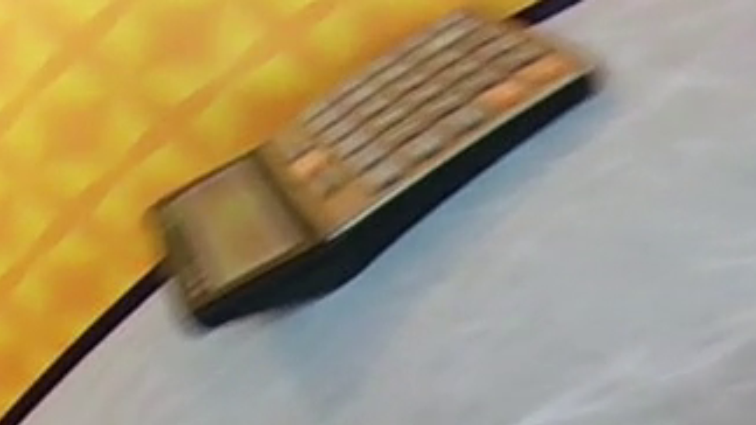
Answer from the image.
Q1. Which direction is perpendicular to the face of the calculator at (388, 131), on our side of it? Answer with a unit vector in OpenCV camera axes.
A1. (-0.52, -0.70, -0.49)

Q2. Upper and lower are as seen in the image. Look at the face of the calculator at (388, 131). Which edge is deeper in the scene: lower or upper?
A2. Upper.

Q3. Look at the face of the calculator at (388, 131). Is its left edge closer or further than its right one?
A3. Further.

